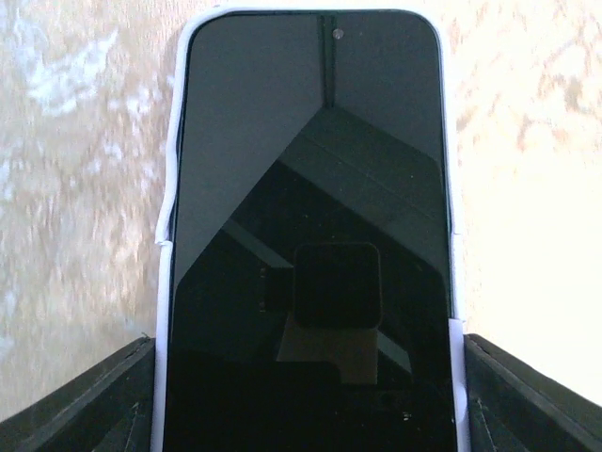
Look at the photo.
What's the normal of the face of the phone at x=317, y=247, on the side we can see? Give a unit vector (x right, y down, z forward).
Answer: x=-0.02, y=-0.18, z=-0.98
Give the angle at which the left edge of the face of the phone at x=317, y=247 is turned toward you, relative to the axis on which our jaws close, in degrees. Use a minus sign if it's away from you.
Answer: 0
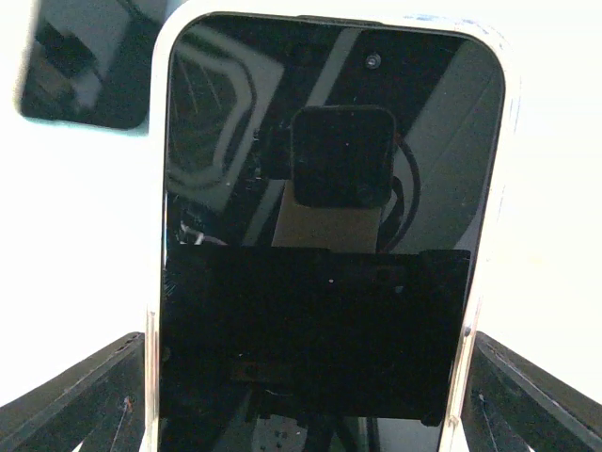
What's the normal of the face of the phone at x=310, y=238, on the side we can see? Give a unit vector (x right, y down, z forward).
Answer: x=-0.05, y=0.12, z=-0.99
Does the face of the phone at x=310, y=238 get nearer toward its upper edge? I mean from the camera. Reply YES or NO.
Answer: YES
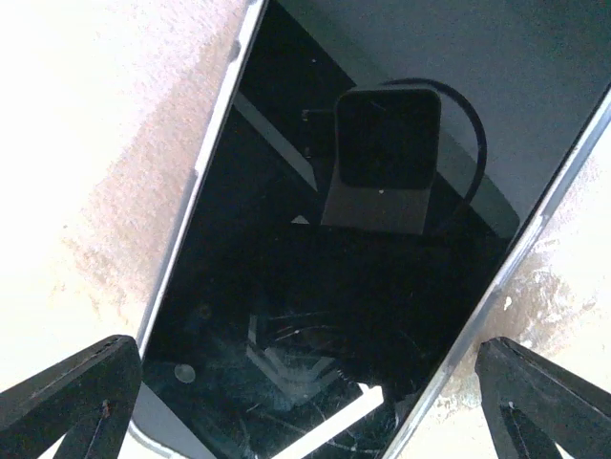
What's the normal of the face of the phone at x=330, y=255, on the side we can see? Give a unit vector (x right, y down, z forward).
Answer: x=-0.14, y=0.21, z=-0.97
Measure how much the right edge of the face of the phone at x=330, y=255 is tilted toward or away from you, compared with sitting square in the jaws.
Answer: toward by 7 deg
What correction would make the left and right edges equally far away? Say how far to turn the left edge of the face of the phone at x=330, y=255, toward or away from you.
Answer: turn it toward me by 5 deg
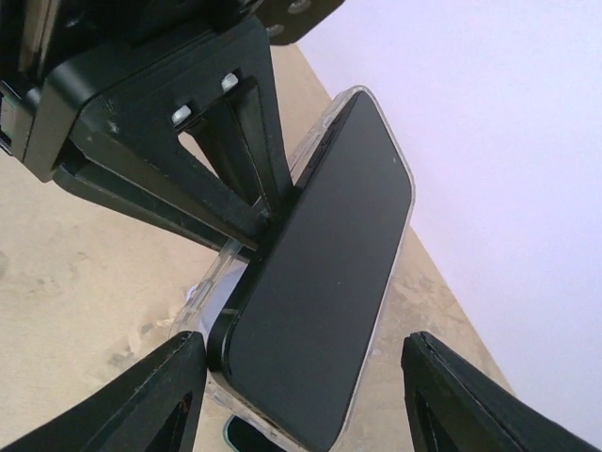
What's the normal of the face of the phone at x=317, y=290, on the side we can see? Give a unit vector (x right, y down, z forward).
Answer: x=0.77, y=-0.13, z=-0.63
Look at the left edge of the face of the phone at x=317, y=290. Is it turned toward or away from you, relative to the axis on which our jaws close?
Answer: toward
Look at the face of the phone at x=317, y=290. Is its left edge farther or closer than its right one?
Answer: closer
